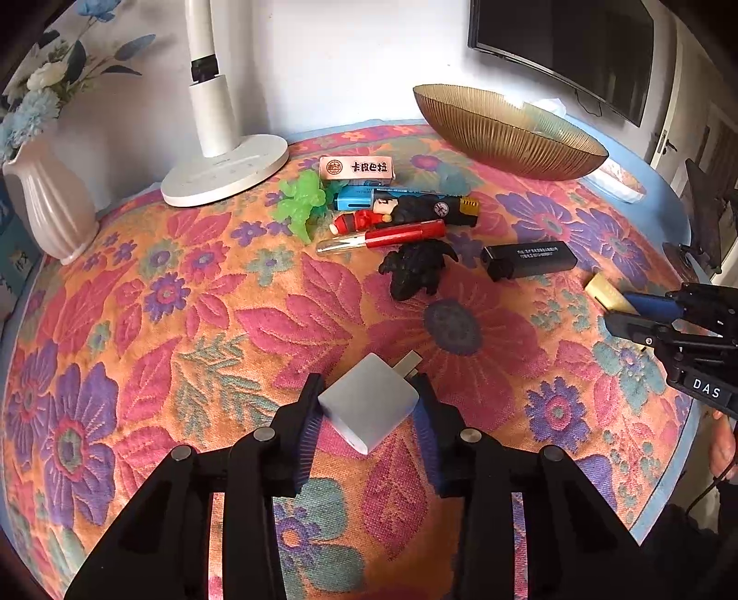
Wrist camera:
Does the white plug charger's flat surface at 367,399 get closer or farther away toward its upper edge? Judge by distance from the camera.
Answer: farther away
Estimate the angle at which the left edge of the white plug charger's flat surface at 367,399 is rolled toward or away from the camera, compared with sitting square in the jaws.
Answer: toward the camera by 5°
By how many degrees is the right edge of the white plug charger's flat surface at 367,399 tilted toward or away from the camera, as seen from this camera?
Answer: away from the camera by 7°
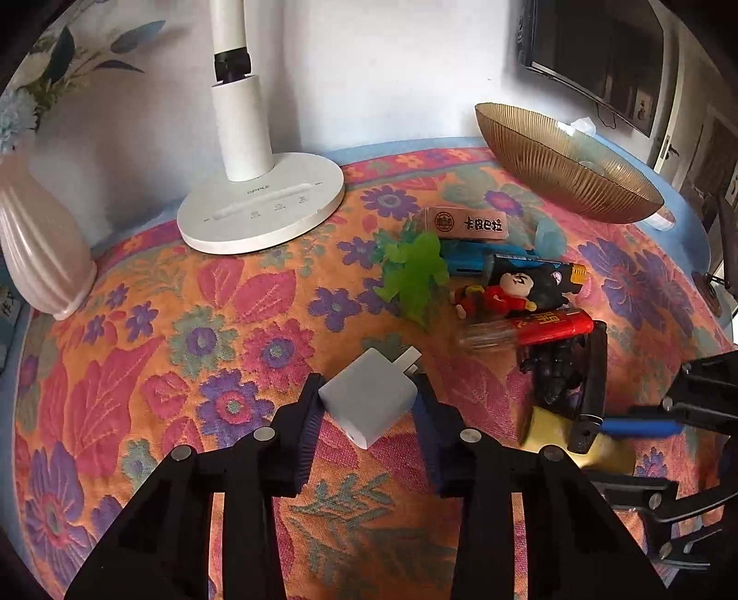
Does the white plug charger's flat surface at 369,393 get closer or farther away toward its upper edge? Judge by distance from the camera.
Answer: farther away
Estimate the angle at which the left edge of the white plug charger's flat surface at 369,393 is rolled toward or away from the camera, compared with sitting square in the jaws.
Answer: away from the camera by 1°
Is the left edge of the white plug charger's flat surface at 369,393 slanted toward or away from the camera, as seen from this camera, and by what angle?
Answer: 0°
